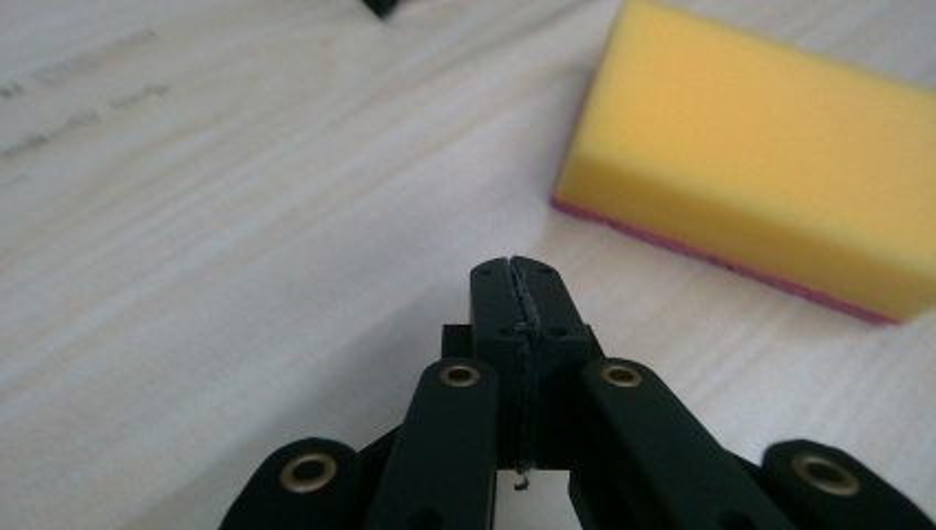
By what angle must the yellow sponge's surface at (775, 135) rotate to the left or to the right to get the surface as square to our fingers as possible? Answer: Turn it left by 5°.
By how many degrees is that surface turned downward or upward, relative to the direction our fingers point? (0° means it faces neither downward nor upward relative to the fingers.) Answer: Up by 41°.
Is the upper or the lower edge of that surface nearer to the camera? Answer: Lower.
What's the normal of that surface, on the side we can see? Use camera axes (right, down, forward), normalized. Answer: [0.07, -0.40, -0.92]
